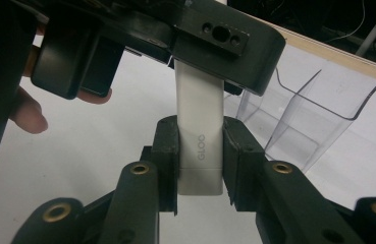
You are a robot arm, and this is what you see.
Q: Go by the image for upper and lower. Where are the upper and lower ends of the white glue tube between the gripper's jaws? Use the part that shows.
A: column 196, row 58 and column 203, row 195
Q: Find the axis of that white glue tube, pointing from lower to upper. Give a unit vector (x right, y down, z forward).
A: [-0.06, -0.99, -0.10]
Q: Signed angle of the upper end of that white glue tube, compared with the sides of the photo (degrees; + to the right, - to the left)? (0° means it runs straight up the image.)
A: -3
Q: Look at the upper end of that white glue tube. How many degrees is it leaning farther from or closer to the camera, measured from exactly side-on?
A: closer to the camera by 7°
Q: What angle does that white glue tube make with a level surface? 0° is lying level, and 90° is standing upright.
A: 46°
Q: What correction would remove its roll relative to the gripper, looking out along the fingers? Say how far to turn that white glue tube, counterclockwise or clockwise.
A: turn it clockwise by 4°
